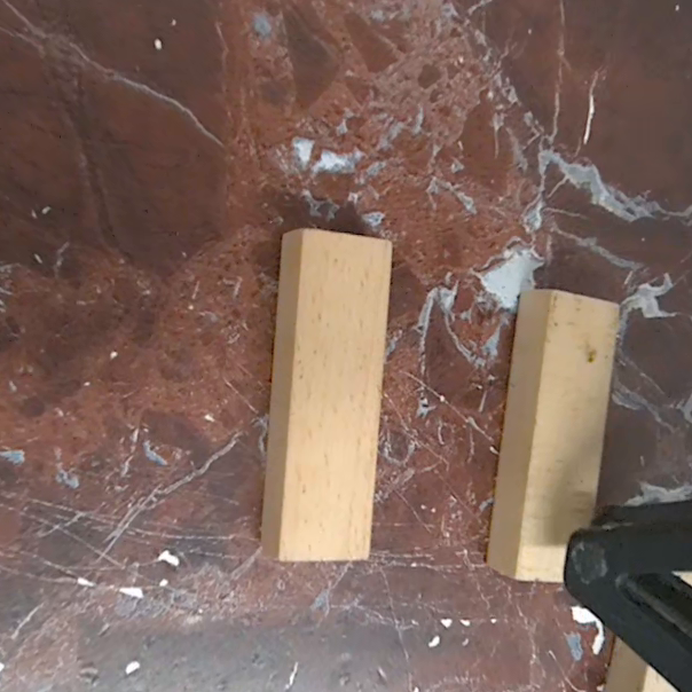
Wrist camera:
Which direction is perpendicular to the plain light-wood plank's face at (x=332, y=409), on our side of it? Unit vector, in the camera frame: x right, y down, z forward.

[0.42, 0.02, -0.91]

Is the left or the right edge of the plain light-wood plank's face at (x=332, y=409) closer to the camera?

the left edge

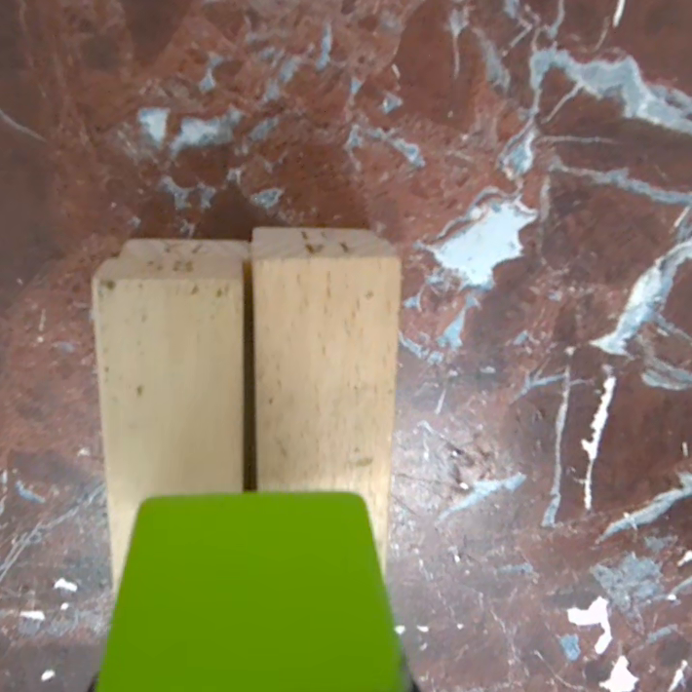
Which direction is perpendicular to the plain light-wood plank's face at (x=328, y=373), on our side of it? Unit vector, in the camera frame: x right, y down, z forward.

[0.18, 0.35, -0.92]

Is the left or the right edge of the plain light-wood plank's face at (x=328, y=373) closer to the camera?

the left edge

